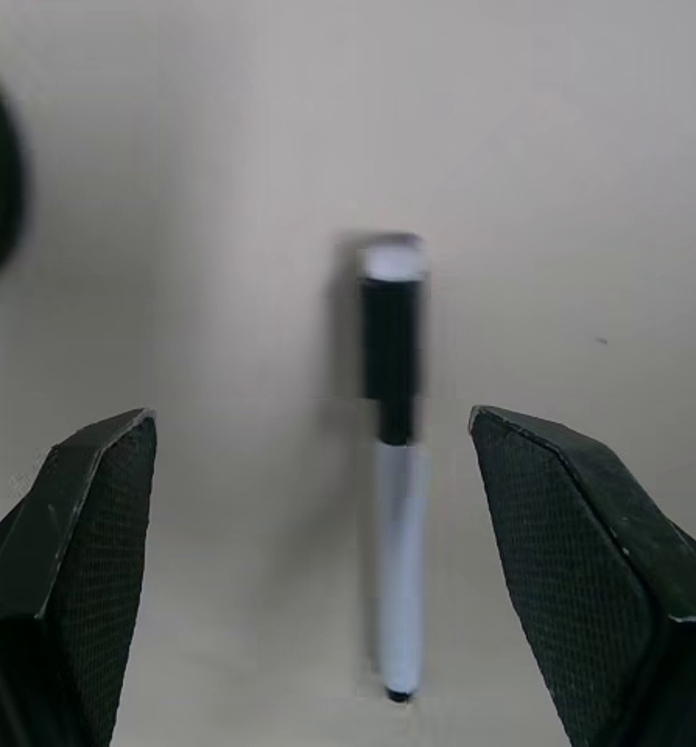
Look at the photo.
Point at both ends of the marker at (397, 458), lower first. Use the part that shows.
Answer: (406, 702) and (387, 235)
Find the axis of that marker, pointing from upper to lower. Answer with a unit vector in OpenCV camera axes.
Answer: x=0.07, y=0.91, z=0.42
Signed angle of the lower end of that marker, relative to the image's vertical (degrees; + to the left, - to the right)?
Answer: -2
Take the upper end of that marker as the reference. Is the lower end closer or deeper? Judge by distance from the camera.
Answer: deeper
